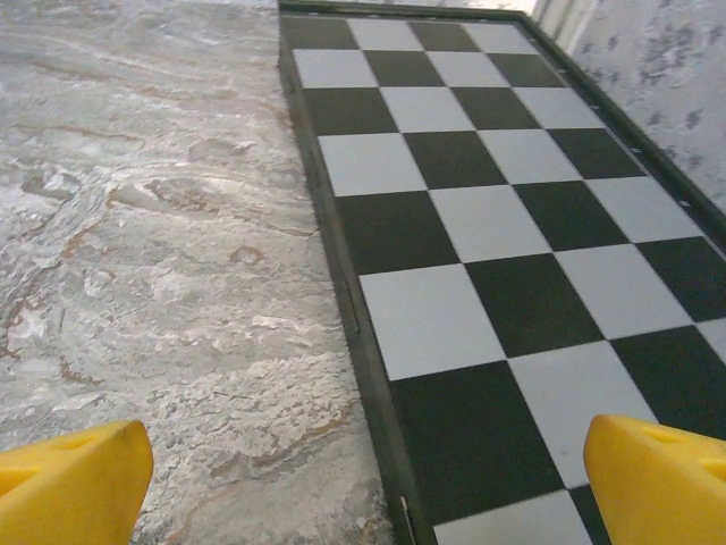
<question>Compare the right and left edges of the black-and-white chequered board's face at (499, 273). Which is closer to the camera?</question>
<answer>Left.</answer>
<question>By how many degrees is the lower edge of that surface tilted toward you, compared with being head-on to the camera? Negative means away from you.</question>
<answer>40</answer>
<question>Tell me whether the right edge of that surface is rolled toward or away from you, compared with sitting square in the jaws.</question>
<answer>Away.</answer>
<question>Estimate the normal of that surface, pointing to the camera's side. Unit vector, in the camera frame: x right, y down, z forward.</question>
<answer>(0.13, -0.60, -0.79)</answer>
